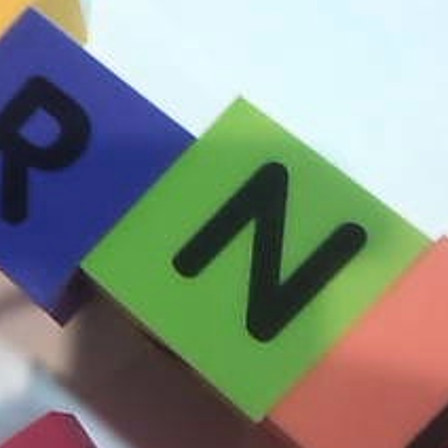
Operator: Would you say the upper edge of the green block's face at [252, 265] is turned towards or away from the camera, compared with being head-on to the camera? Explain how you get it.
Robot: Normal (right, down, forward): (0.06, -0.19, -0.98)
Result: Away.
